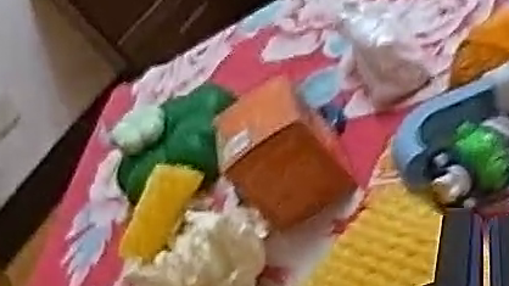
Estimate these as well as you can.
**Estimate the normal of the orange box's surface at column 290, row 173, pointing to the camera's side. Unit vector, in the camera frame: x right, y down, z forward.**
x=0.10, y=0.54, z=-0.83

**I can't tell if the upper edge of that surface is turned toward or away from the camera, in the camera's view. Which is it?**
Toward

